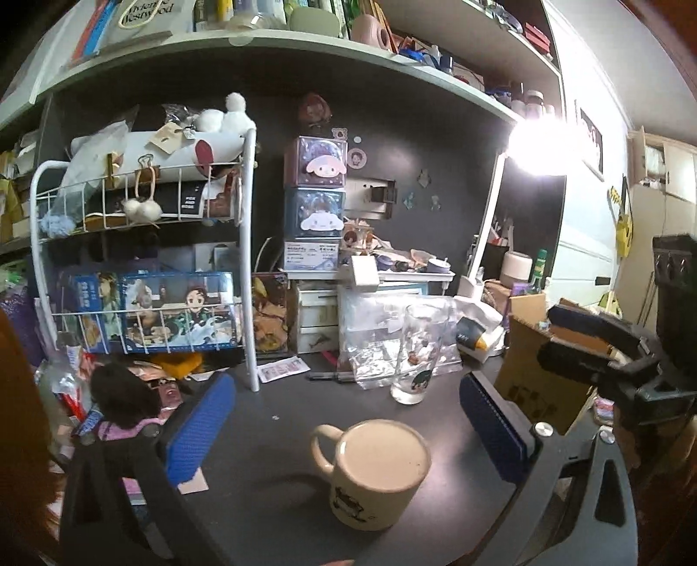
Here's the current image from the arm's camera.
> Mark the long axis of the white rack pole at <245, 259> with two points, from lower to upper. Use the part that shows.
<255, 391> and <252, 128>
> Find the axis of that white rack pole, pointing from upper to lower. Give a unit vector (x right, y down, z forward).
x=-0.09, y=0.95, z=0.31
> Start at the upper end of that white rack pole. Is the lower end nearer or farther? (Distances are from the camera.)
Farther
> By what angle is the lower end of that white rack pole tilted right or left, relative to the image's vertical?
1° right
